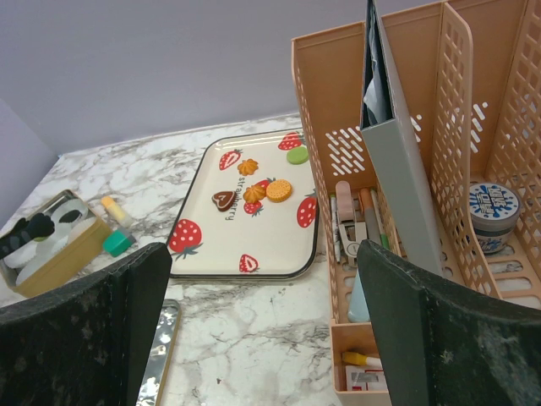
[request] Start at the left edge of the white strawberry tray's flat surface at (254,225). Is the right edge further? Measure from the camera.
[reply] no
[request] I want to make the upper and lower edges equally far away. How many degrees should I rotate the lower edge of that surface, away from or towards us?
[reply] turn it 40 degrees away from us
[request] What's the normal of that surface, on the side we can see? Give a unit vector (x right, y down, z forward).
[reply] (-0.27, -0.66, -0.71)
